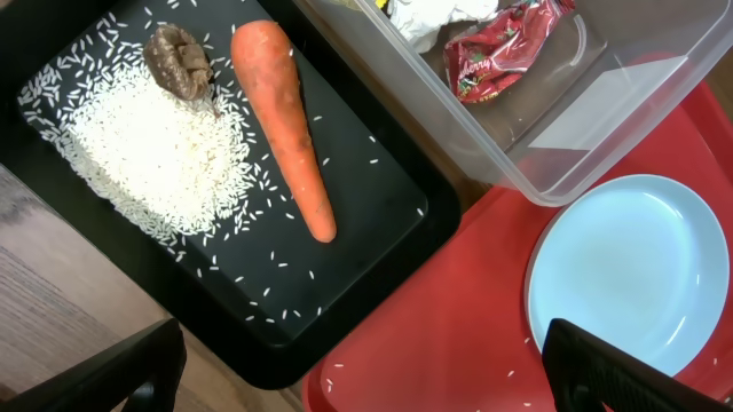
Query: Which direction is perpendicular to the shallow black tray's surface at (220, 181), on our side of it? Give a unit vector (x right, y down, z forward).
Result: [0.15, 0.10, -0.98]
